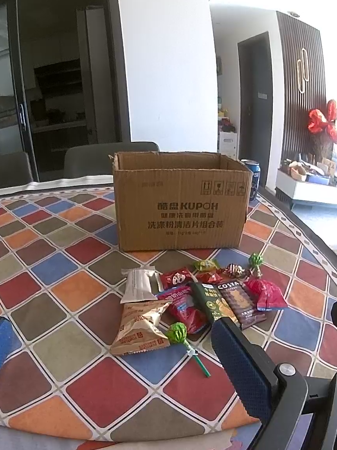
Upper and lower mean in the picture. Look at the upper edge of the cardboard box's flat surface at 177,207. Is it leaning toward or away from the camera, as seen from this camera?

Toward

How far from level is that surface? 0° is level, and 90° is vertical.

89 degrees

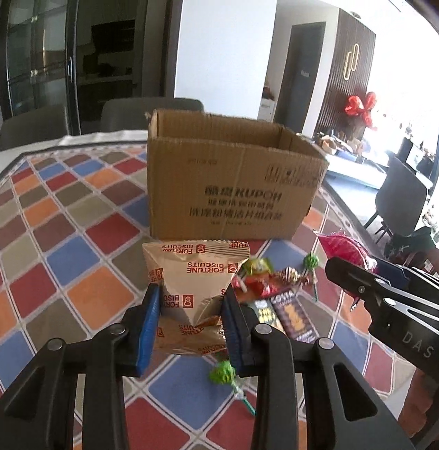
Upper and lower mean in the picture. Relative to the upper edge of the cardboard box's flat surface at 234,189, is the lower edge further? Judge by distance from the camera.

Yes

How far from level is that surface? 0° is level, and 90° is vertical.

90 degrees

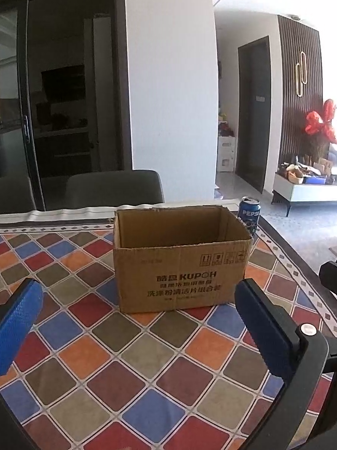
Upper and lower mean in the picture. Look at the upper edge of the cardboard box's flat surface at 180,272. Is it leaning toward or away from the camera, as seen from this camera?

Toward

